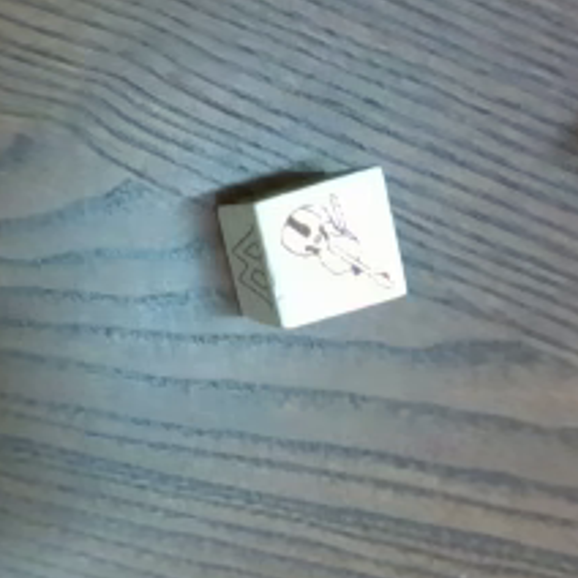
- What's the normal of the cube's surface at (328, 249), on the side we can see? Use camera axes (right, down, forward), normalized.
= x=0.33, y=0.08, z=-0.94
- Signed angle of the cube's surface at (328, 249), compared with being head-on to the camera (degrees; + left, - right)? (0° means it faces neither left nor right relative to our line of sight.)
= -21
